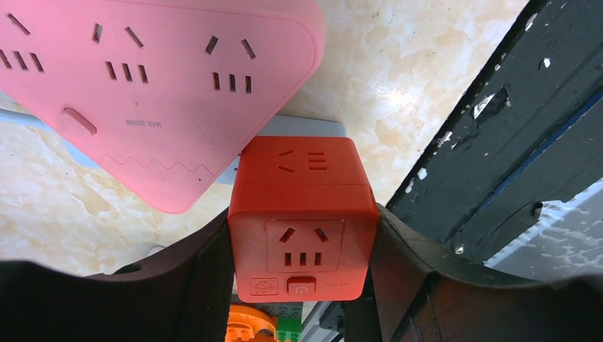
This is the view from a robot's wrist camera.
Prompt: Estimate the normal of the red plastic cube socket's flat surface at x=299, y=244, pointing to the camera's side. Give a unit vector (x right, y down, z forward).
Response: x=0.06, y=0.47, z=-0.88

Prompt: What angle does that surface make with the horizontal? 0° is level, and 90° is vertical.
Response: 16°

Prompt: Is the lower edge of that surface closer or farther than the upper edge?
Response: Farther

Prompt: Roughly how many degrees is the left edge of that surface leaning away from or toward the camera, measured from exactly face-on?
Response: 4° toward

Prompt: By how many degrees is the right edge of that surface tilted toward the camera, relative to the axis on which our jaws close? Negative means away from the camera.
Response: -4

